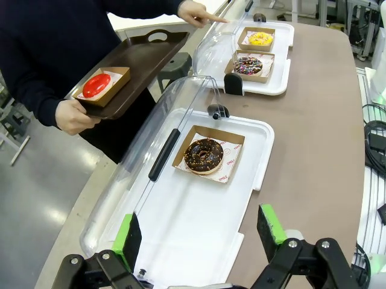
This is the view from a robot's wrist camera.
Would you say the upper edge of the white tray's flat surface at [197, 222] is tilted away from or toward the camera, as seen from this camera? away
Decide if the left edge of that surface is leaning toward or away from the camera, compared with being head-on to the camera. away
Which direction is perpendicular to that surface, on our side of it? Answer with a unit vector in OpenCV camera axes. x=-0.24, y=-0.54, z=-0.81
